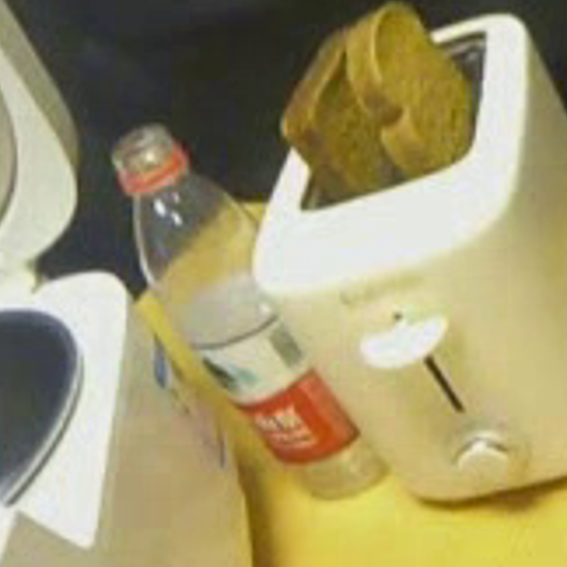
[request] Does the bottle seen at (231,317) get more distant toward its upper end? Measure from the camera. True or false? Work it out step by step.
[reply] Ends: upper (131,131); lower (345,497)
Axis, lower to upper (right, down, forward): (-0.41, -0.84, -0.36)
Result: False.
